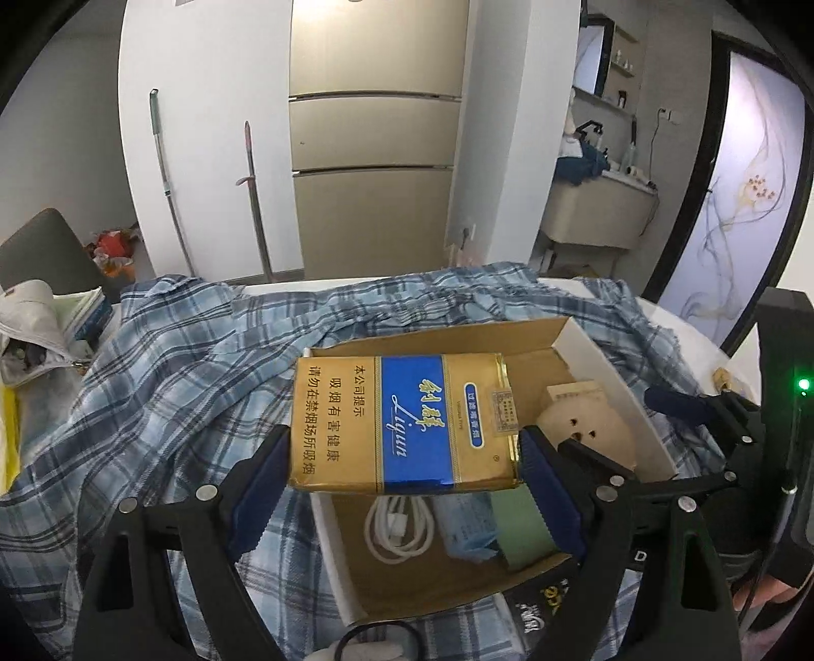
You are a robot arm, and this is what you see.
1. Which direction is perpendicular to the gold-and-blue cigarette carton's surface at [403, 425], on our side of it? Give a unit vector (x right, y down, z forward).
[0.06, -0.58, -0.81]
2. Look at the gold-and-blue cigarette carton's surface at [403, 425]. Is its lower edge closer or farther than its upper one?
closer
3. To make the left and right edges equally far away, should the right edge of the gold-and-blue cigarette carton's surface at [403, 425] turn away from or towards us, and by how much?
turn it towards us by 3 degrees
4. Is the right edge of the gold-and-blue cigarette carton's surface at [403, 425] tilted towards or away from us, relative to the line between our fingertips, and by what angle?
away from us by 3 degrees
